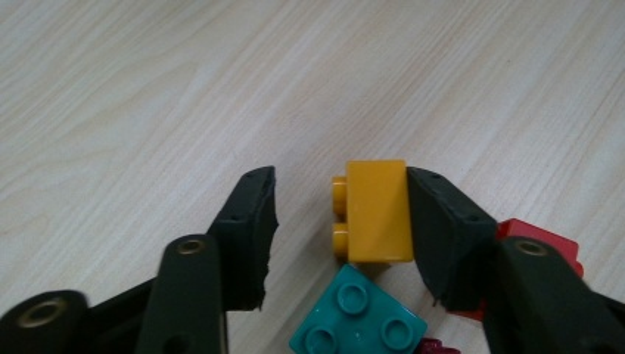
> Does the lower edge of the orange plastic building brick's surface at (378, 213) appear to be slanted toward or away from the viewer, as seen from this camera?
toward
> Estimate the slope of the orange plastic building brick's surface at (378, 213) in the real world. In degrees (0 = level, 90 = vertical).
5 degrees
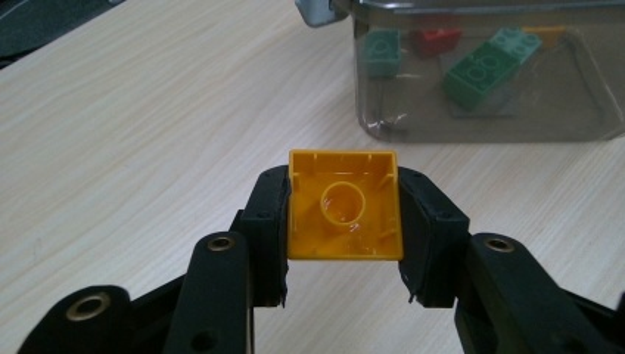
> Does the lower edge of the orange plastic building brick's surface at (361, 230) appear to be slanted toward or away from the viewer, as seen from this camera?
toward
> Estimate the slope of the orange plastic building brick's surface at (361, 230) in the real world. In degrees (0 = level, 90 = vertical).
7 degrees
